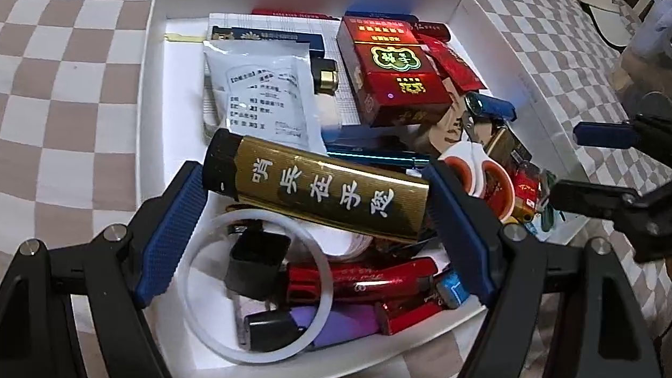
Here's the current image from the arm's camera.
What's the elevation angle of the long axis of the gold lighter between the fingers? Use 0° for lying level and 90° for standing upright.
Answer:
16°
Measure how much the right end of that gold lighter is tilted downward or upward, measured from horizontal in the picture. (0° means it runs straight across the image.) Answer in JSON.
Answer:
{"direction": "down", "degrees": 15}
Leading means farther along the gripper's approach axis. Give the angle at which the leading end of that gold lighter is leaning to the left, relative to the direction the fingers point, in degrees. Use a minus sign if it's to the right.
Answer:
75
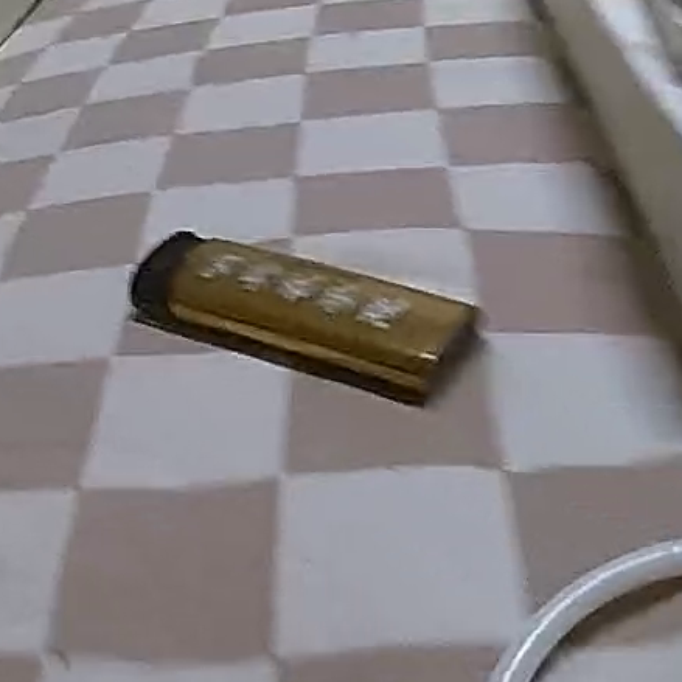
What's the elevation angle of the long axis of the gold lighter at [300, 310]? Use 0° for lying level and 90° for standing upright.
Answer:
2°
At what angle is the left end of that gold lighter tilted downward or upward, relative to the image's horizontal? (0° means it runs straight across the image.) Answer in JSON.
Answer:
{"direction": "up", "degrees": 17}
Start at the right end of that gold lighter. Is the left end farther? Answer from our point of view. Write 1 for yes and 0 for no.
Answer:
1
